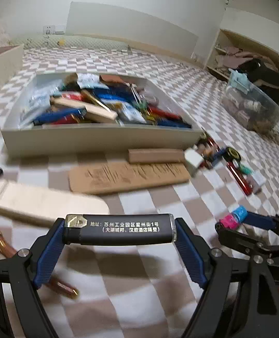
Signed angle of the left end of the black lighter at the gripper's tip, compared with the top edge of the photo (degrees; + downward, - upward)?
1
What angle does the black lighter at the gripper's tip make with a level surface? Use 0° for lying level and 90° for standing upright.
11°
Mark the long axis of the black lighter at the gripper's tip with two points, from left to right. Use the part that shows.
(62, 229) and (175, 227)
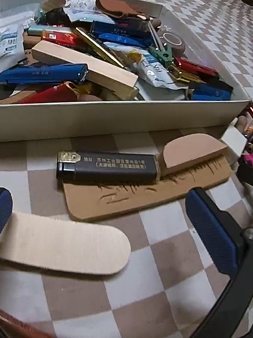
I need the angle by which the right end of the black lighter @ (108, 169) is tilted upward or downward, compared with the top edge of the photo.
0°
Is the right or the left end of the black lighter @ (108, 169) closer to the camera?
Left
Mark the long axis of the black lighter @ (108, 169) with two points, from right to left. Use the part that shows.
(160, 168) and (56, 168)
